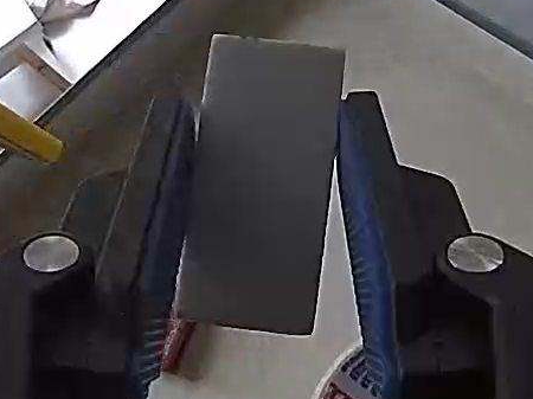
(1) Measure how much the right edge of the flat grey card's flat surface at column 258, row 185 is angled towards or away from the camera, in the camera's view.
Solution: 2° away.
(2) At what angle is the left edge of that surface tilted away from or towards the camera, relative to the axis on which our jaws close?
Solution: 2° towards.
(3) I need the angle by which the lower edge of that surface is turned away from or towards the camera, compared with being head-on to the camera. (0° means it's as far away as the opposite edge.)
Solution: 2° away.
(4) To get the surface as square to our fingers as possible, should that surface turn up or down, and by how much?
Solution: Turn it 33° down.
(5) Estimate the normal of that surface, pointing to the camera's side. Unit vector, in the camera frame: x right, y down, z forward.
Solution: x=0.04, y=0.06, z=-1.00
